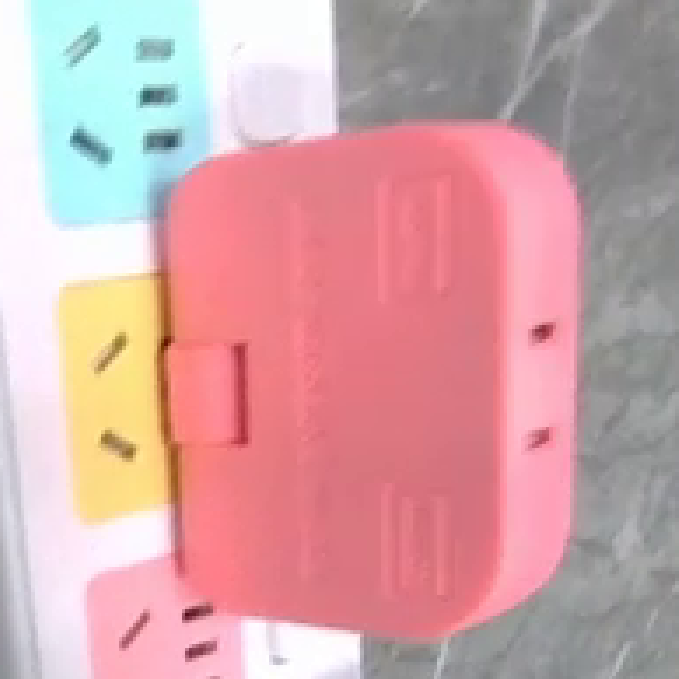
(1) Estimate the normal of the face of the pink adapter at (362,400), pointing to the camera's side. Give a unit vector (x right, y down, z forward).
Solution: (-0.58, 0.09, -0.81)
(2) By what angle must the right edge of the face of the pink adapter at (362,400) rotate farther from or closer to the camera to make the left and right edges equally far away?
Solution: turn it 35° farther from the camera
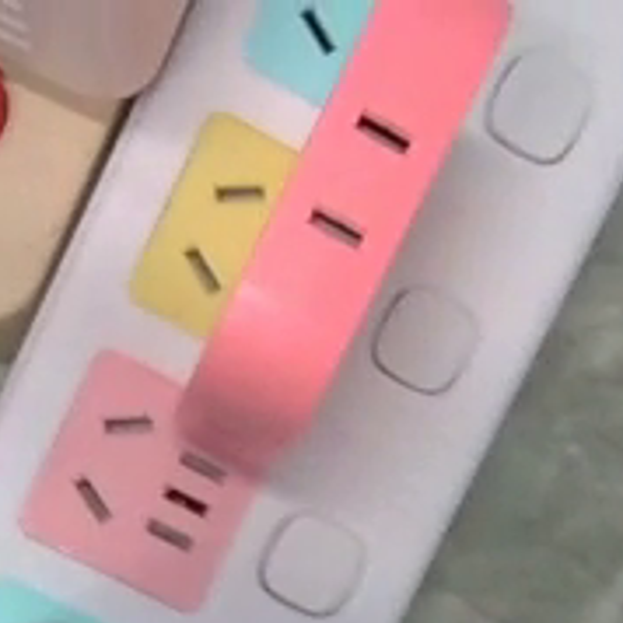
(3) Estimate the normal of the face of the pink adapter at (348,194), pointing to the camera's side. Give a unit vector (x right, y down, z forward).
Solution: (0.16, -0.18, -0.97)
